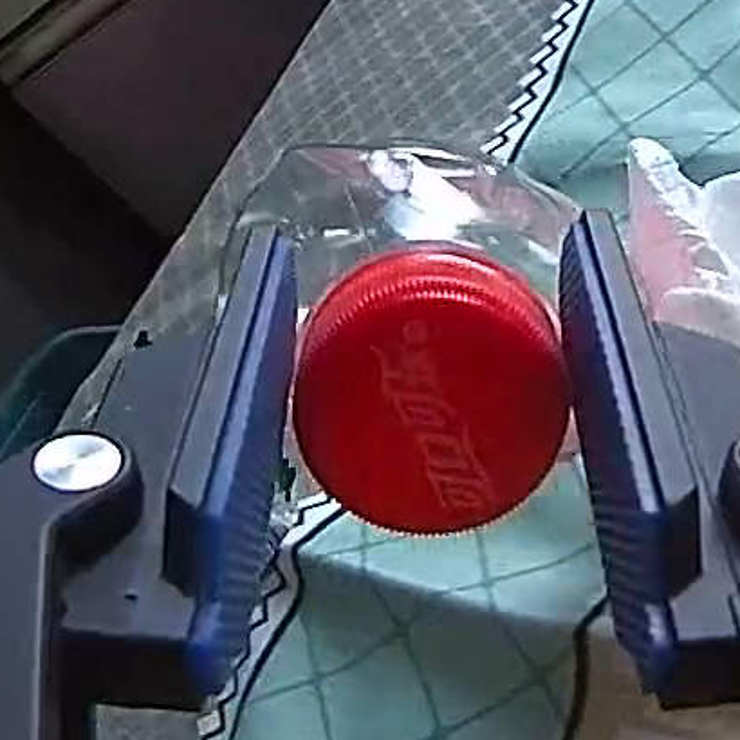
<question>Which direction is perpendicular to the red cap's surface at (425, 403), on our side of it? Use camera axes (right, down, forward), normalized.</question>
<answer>[-0.09, 0.43, -0.90]</answer>
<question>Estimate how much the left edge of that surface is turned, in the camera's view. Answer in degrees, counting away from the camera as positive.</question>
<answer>3</answer>
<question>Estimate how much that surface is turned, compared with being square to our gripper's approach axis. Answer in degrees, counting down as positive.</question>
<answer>-9</answer>
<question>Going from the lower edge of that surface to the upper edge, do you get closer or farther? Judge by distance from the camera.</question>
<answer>Closer.</answer>
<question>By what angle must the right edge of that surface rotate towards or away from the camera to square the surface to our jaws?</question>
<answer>Turn it away from the camera by 3°.</answer>
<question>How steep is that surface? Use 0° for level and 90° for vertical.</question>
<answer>69°.</answer>
